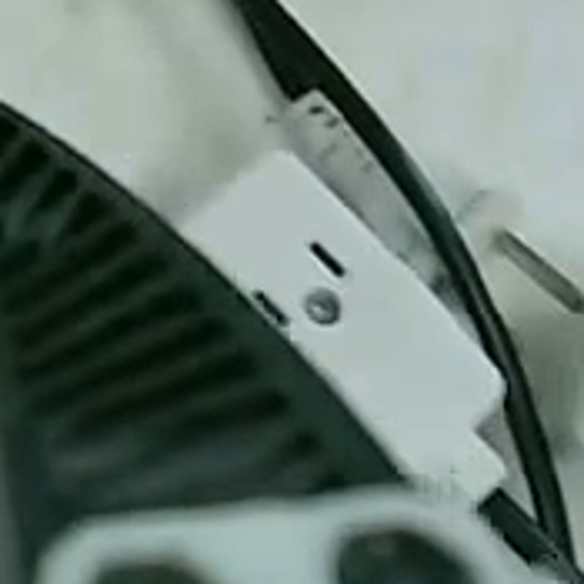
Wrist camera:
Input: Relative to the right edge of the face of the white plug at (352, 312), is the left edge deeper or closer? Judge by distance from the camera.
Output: closer
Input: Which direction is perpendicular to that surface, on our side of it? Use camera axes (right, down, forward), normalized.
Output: (0.21, -0.31, -0.93)
